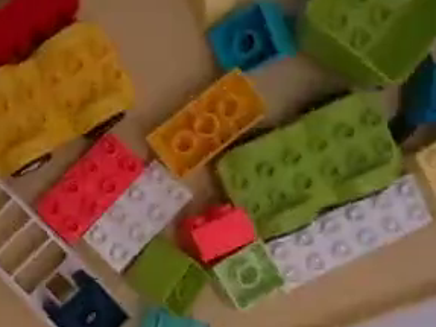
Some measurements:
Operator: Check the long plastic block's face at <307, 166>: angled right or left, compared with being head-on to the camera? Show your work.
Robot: Normal (right, down, forward): [0.35, -0.04, -0.94]
Result: right
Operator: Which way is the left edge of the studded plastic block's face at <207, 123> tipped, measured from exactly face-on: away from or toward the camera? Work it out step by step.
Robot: Normal (right, down, forward): [0.31, -0.11, -0.94]
Result: toward the camera
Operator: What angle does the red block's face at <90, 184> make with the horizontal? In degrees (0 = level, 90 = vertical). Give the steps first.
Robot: Normal (right, down, forward): [0.31, -0.16, -0.94]
Up: [0.35, -0.09, -0.93]
Result: 4°
